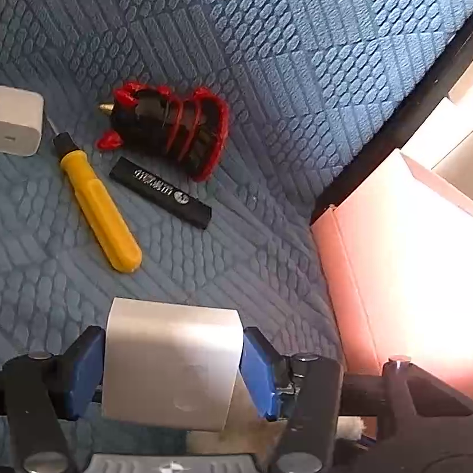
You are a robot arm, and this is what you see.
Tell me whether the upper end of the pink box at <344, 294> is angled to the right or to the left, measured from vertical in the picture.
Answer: to the left
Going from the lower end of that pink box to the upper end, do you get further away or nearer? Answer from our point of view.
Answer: further away
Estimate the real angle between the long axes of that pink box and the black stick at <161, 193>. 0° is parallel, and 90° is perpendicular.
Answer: 70°
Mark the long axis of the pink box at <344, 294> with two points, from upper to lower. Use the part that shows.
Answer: <319, 212> and <366, 377>
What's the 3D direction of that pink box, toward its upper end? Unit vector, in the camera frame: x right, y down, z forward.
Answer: x=-0.13, y=-0.78, z=0.62
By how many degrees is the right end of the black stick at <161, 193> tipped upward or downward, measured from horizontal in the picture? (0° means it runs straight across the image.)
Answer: downward by 31°
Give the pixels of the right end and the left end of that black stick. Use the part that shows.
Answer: <210, 222> and <113, 165>
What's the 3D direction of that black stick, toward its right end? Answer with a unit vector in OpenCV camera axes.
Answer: x=0.83, y=0.50, z=0.25
